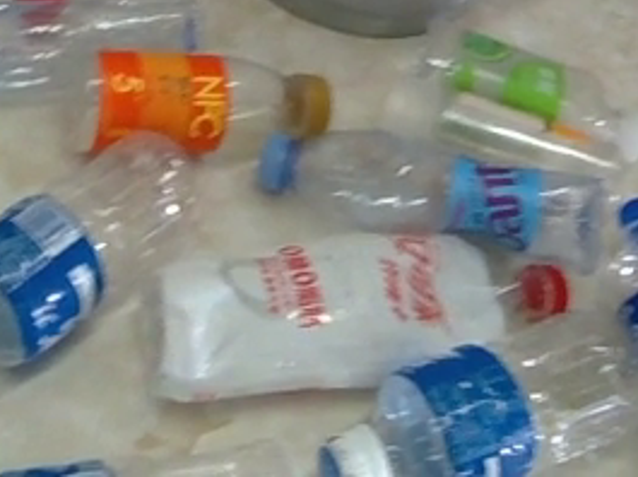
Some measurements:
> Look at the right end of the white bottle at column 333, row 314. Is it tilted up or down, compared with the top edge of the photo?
up
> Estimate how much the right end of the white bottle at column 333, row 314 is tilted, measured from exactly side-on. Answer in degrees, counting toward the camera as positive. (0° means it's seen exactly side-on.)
-26
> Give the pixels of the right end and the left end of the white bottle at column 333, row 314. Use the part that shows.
column 512, row 276 and column 150, row 353
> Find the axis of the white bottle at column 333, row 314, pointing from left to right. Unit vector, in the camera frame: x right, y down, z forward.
x=0.89, y=-0.14, z=0.43
